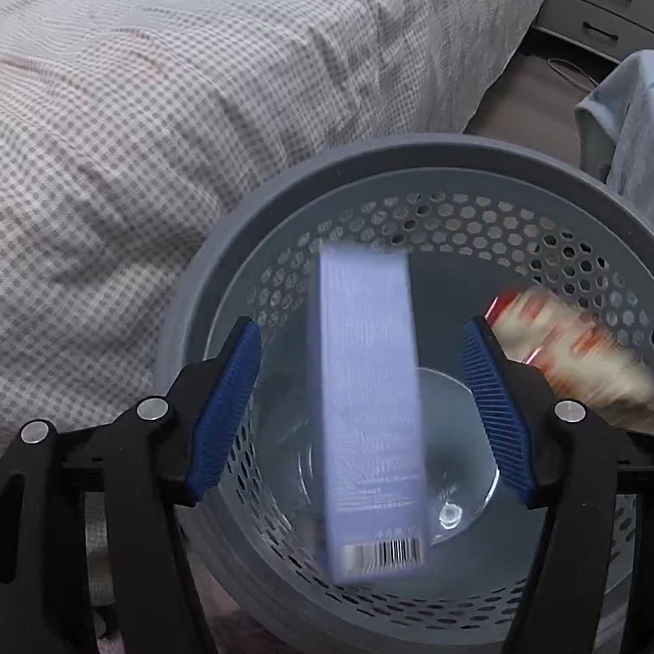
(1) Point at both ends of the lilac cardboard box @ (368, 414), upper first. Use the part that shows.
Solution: (363, 241) and (373, 583)
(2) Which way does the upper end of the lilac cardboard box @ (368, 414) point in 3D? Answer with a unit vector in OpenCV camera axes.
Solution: (0.01, -0.94, 0.34)
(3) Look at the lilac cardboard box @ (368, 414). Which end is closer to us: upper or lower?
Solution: Lower.
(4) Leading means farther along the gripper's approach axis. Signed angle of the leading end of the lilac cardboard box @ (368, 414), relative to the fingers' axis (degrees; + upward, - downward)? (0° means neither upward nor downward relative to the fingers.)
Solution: 42
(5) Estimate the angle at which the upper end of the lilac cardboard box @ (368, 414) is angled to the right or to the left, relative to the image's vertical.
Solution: 2 degrees left.
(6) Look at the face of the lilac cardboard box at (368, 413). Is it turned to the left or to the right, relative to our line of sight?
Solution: Right.
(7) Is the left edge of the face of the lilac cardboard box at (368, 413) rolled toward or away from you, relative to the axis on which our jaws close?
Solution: Toward.
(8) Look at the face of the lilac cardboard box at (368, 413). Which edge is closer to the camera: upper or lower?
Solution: Lower.
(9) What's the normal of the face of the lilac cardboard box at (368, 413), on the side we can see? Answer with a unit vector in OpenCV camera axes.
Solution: (0.12, -0.33, -0.93)
